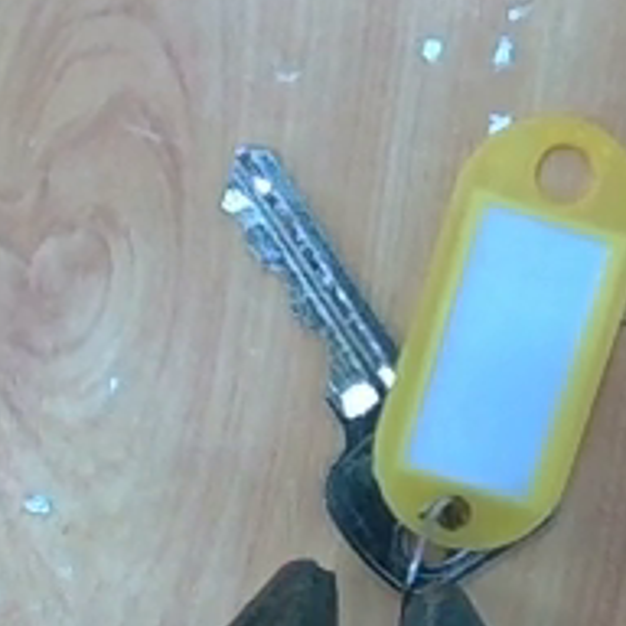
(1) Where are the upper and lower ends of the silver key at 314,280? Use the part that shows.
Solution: 234,153 and 393,404
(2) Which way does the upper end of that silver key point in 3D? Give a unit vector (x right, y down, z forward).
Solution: x=-0.53, y=-0.85, z=-0.03
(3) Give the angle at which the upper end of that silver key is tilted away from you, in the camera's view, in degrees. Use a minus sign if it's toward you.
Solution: -1
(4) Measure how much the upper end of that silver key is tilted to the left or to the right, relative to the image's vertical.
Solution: To the left by 32°
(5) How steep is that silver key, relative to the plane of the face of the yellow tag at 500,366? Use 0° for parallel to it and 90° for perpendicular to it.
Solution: 0°
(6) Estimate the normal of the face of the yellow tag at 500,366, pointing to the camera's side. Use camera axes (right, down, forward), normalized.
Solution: x=-0.06, y=0.07, z=-1.00
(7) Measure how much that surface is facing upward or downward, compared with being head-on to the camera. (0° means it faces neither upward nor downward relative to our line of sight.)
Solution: Downward by 6°
